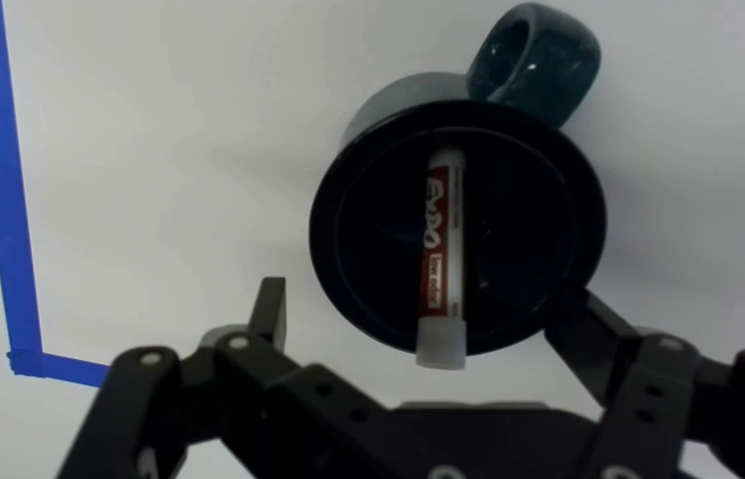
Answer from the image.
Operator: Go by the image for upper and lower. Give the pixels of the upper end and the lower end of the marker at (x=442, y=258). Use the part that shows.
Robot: (x=443, y=149) and (x=440, y=369)
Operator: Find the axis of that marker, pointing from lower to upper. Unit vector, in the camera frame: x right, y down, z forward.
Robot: (0.06, -0.93, 0.36)
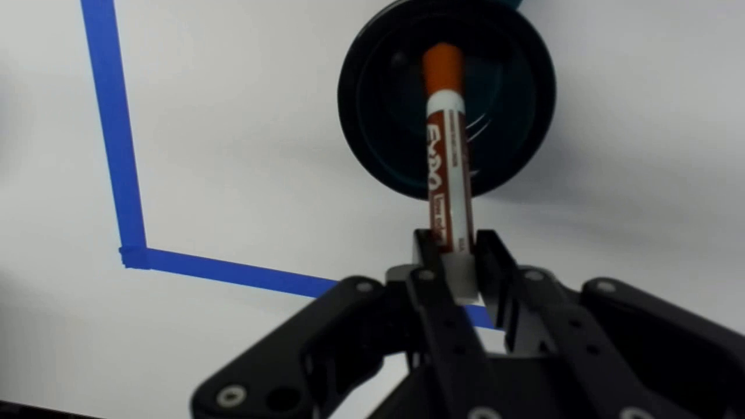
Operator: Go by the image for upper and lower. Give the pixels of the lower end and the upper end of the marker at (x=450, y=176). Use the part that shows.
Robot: (x=459, y=303) and (x=440, y=42)
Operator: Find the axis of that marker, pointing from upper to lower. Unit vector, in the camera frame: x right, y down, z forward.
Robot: (-0.01, 0.92, -0.40)
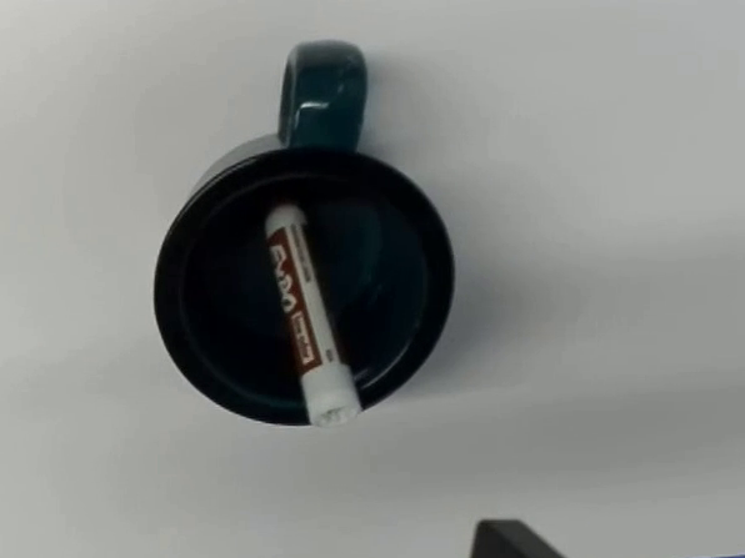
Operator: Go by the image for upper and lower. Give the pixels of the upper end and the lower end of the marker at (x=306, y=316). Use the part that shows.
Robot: (x=278, y=207) and (x=335, y=422)
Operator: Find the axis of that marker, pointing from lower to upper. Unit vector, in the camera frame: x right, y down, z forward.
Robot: (-0.26, -0.83, 0.49)
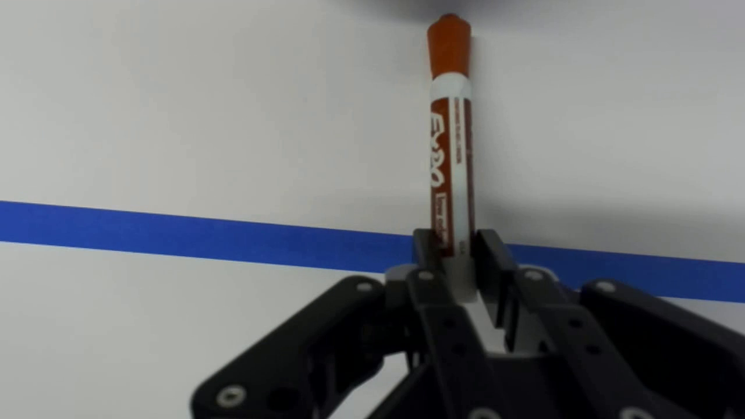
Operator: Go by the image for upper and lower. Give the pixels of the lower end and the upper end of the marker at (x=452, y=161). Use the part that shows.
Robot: (x=457, y=297) and (x=448, y=14)
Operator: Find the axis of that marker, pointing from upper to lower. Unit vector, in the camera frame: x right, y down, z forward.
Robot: (0.00, 0.99, -0.17)
